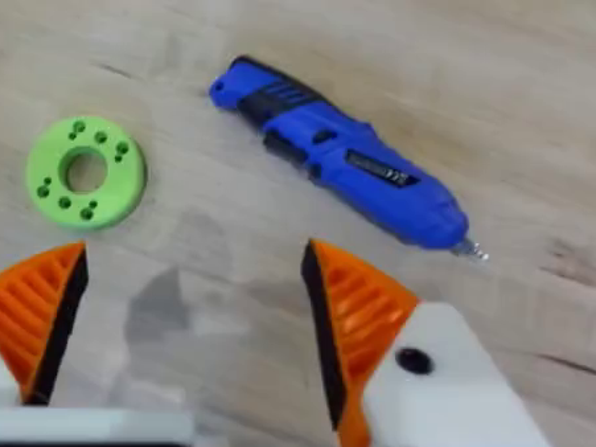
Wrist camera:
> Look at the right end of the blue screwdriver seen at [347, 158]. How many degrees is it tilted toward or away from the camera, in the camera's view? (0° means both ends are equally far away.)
3 degrees toward the camera.
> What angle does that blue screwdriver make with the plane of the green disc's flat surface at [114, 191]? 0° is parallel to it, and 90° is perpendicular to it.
4 degrees.
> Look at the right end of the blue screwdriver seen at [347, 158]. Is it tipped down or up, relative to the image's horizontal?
Down.
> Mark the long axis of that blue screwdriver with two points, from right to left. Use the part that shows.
[486, 259] and [223, 68]
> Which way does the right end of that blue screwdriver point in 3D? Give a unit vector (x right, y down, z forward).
x=0.78, y=0.63, z=-0.04
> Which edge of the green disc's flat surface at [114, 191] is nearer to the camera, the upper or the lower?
The lower edge.
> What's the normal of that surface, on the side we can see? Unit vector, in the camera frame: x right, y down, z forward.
x=0.17, y=-0.15, z=-0.97
